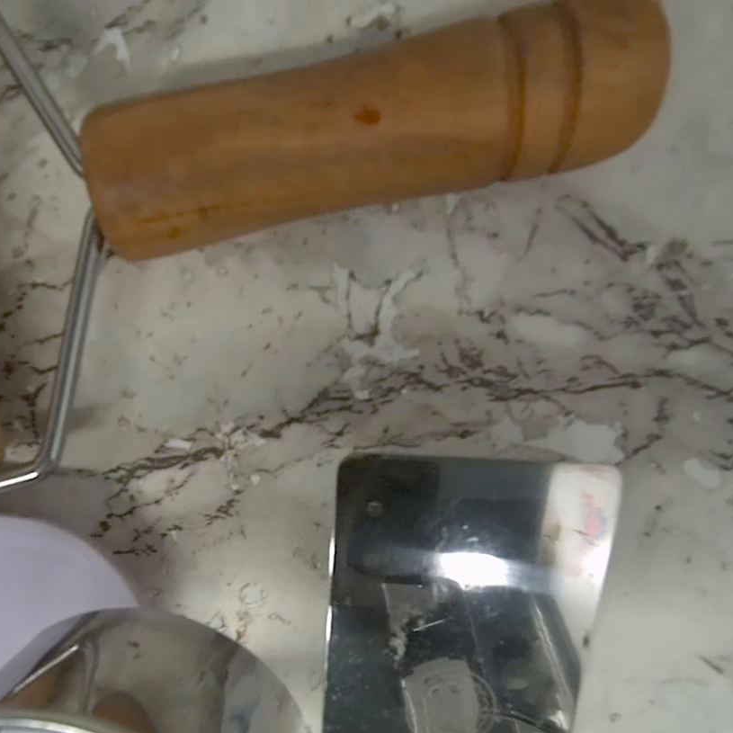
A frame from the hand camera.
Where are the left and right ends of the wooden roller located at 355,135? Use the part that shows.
90,195 and 669,65

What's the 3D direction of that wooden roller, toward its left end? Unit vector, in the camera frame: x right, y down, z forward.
(-0.98, 0.15, -0.09)

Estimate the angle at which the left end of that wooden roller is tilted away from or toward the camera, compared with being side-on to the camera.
7 degrees toward

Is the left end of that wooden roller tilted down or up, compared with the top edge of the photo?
Down

